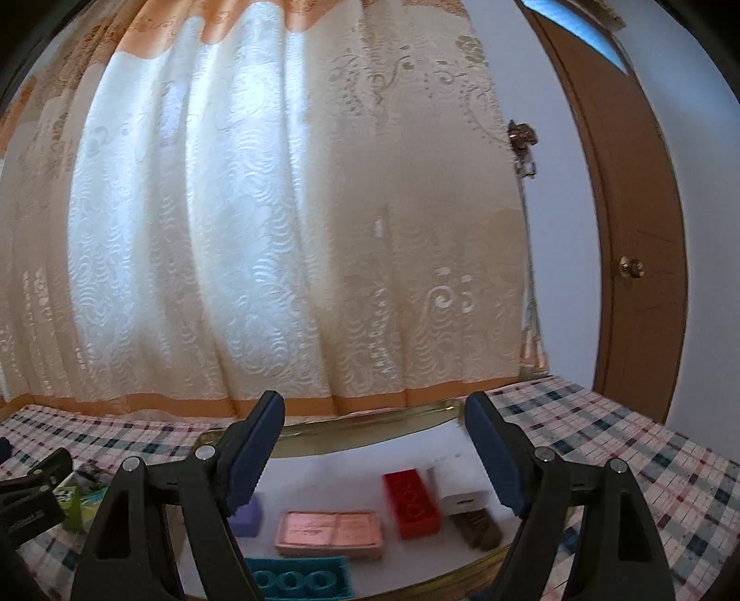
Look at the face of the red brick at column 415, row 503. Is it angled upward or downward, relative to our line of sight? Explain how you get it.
Normal (right, down, forward): x=-0.09, y=-0.99, z=-0.11
Result: Up
